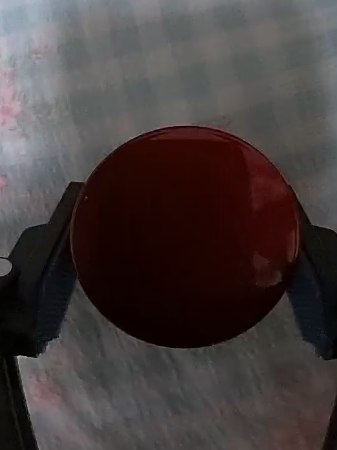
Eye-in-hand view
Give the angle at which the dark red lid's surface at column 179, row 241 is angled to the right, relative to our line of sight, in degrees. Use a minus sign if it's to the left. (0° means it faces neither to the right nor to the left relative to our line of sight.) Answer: -1
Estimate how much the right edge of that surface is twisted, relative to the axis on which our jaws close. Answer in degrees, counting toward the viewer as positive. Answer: 1
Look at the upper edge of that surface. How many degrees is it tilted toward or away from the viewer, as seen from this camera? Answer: Toward the viewer by 10 deg
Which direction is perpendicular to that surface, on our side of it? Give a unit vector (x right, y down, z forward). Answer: [-0.04, 0.13, -0.99]
